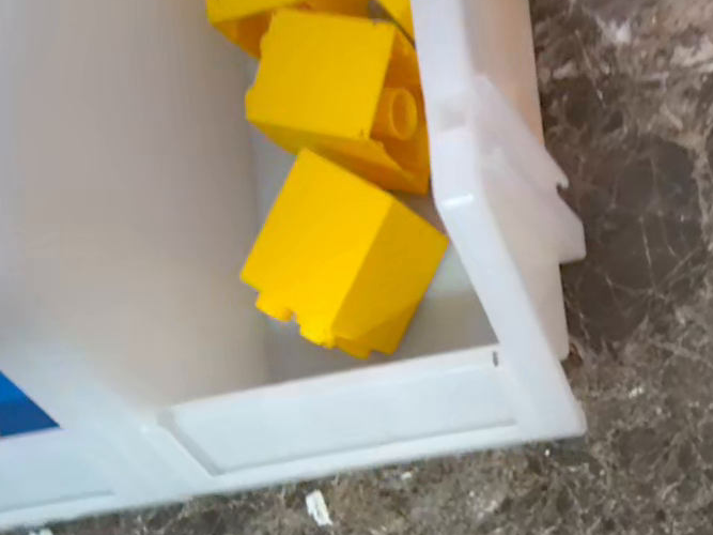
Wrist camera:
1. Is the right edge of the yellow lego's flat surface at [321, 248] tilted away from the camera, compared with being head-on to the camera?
Nope.
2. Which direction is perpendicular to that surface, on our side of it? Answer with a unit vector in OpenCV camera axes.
[-0.55, -0.26, -0.79]
